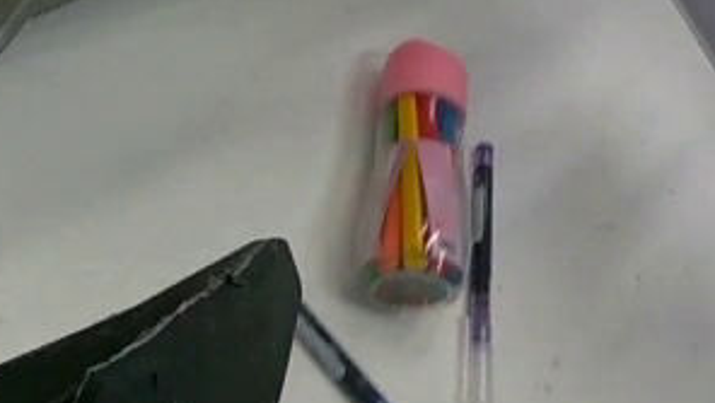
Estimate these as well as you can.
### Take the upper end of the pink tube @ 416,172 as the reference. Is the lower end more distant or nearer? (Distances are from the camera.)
nearer

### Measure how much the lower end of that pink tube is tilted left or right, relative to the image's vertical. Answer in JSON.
{"direction": "left", "degrees": 4}

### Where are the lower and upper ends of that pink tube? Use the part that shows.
407,306 and 425,40

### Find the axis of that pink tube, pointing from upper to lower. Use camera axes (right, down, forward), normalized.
[-0.09, 0.84, -0.54]

